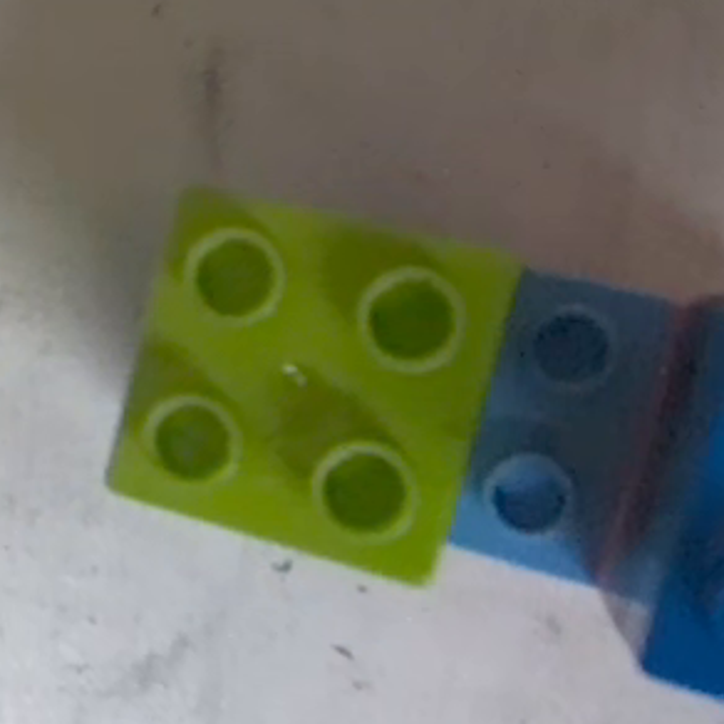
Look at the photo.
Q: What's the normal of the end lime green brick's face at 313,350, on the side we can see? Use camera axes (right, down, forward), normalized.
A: (0.01, 0.04, -1.00)
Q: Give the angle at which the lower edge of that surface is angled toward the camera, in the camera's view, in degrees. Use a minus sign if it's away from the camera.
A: -2
